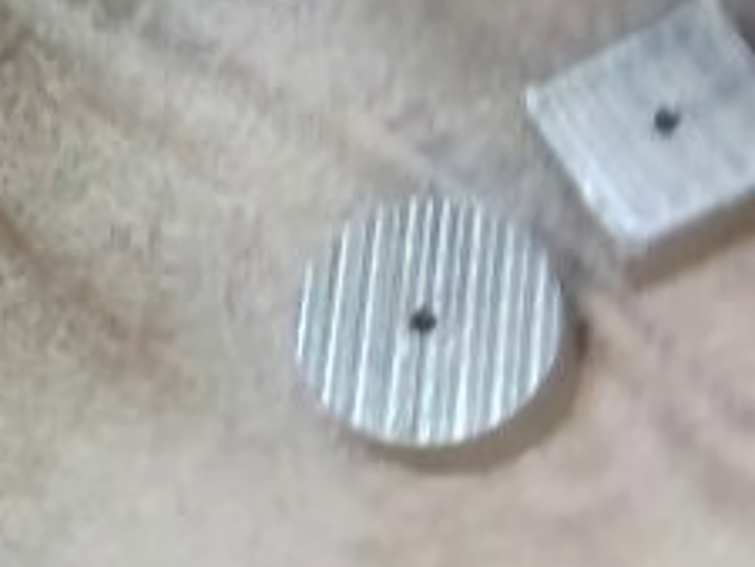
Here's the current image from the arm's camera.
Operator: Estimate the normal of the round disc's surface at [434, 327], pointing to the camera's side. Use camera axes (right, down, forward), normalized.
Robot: [-0.19, -0.30, -0.94]
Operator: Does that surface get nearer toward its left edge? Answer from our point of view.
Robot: no
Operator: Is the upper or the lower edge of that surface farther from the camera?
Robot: the upper edge
